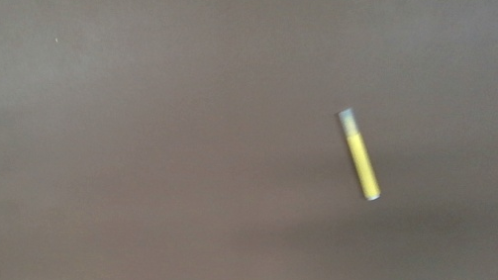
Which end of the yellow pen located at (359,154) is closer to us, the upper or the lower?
Upper
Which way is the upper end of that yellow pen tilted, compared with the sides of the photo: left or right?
Left
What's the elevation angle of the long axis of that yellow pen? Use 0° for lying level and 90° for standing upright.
1 deg
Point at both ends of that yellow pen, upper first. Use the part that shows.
(343,110) and (375,199)
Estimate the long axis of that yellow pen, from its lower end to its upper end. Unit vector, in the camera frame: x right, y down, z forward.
[-0.40, -0.91, -0.13]
